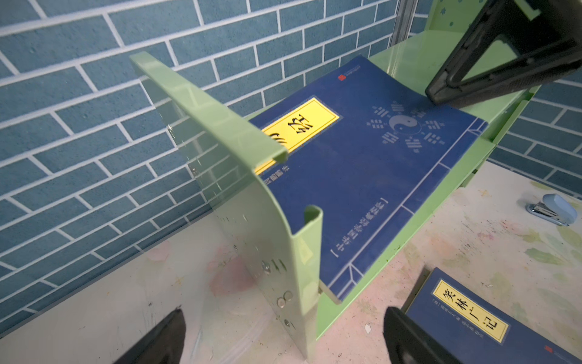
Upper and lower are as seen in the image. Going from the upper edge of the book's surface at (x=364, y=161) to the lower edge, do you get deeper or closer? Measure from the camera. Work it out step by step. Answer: Normal (right, down, forward): x=-0.04, y=-0.60, z=-0.80
Result: closer
